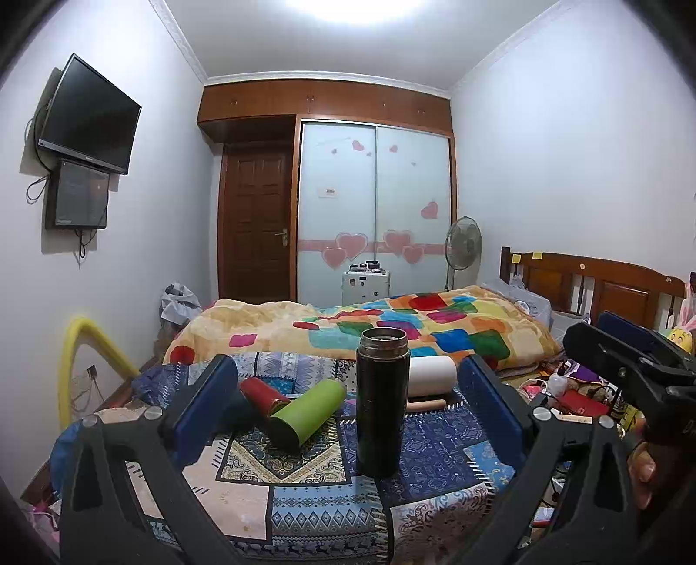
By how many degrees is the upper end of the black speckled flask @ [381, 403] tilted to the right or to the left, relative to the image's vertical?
Right by 3 degrees

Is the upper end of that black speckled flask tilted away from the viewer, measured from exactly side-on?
No

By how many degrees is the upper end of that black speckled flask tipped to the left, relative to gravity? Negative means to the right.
1

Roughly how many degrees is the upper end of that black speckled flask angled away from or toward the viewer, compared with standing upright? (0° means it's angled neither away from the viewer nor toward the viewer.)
Away by 1 degree

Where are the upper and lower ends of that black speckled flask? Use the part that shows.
[384, 327] and [376, 477]

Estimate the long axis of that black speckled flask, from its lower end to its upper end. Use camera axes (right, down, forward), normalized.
[-0.01, -1.00, -0.08]

